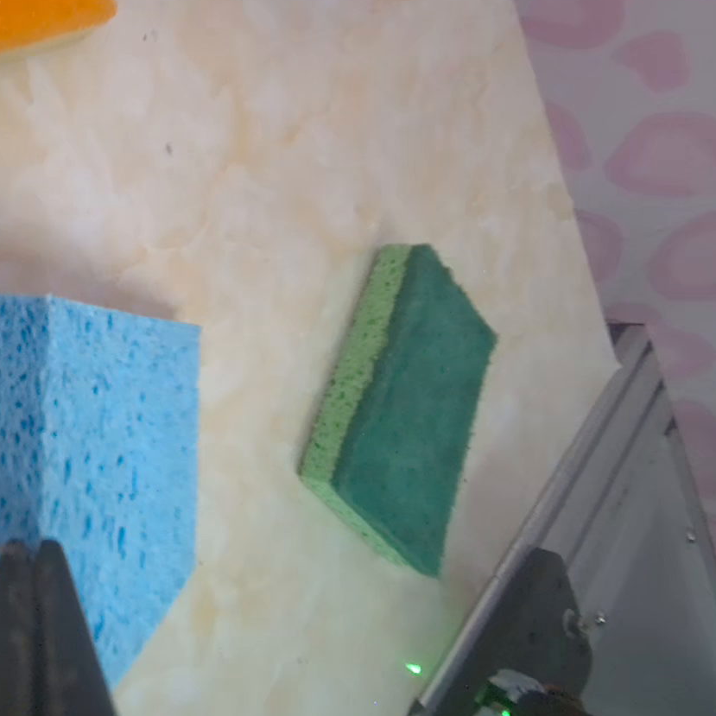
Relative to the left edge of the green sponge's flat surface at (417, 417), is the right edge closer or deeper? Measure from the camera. Deeper
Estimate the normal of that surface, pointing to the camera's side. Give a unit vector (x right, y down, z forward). x=0.83, y=0.01, z=-0.56
